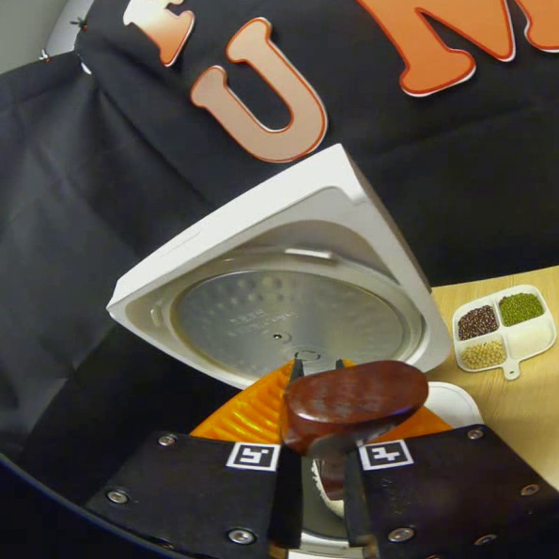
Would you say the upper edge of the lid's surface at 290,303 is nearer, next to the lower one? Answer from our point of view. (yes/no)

yes

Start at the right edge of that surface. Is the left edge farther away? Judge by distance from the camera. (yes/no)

yes

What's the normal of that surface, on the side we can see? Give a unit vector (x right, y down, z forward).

x=-0.17, y=0.70, z=-0.69

